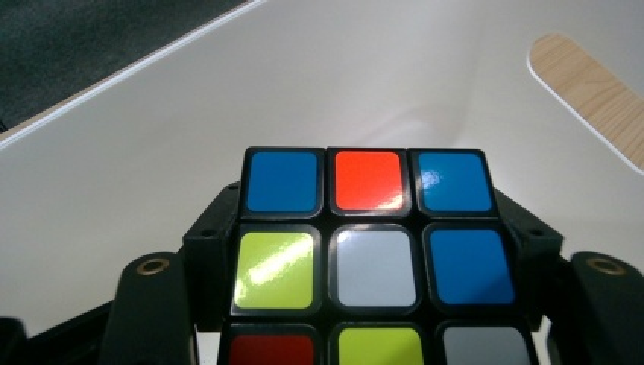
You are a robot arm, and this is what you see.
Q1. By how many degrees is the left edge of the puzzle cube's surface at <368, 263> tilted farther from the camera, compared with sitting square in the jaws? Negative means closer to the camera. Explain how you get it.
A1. Normal (right, down, forward): (0.01, -0.48, -0.88)
Line between the fingertips: (1.00, 0.00, 0.00)
Result: 0

